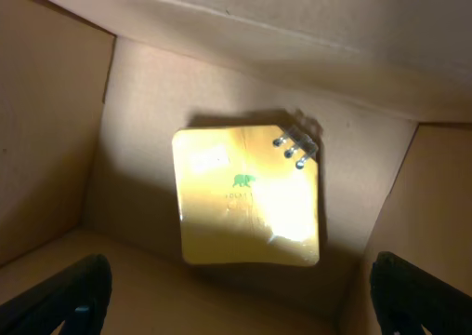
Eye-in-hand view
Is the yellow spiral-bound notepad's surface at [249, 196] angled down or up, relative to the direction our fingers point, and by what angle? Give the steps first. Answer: Normal (right, down, forward): x=-0.18, y=0.15, z=-0.97
Fingers: x=0.01, y=-0.42, z=0.91
Result: up by 16 degrees
